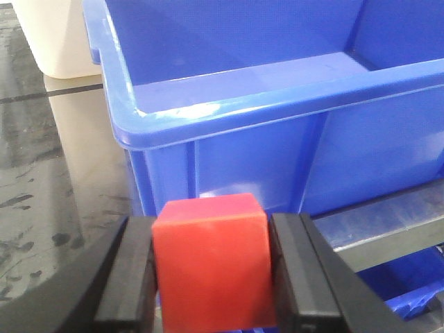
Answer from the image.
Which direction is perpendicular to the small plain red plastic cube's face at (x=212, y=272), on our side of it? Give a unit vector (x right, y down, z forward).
x=0.09, y=0.11, z=-0.99

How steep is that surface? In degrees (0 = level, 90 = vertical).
52 degrees

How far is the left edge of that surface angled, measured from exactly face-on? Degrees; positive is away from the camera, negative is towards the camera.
-4

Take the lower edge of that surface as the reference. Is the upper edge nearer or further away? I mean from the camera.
nearer

